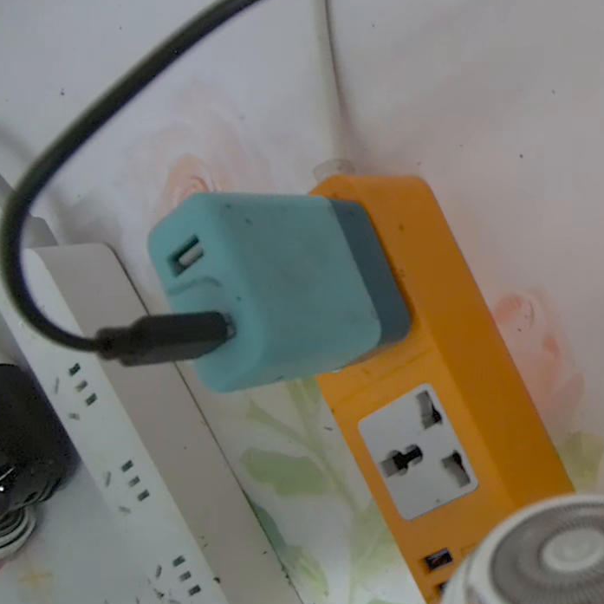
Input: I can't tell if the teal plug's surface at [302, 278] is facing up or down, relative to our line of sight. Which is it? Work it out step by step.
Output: Normal (right, down, forward): x=0.54, y=-0.37, z=-0.76
Result: up
